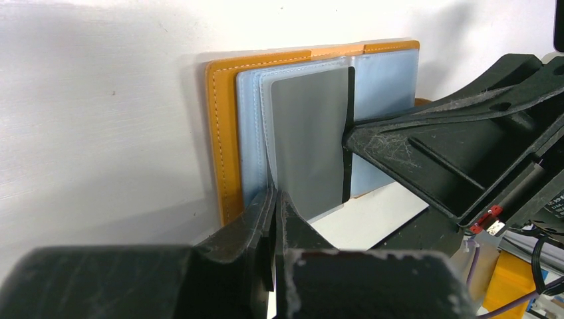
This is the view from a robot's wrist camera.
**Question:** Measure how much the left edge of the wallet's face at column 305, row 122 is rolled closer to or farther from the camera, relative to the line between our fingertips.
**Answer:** 38 degrees closer

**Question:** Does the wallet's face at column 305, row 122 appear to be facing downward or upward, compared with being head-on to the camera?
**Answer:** down

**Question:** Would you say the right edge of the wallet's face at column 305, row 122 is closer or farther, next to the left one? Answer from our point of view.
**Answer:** farther

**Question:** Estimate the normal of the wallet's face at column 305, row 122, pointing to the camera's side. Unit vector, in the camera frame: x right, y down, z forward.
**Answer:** (0.59, 0.29, -0.75)

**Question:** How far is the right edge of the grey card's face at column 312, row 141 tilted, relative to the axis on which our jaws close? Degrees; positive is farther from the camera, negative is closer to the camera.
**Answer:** 38

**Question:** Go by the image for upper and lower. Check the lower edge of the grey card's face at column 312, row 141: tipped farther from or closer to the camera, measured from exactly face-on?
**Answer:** farther

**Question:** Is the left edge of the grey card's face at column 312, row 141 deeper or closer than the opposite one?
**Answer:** closer

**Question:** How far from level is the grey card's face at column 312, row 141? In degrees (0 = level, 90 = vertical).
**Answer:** 1 degree

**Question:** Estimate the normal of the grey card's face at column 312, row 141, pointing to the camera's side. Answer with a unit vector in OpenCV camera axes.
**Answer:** (0.60, 0.29, -0.75)

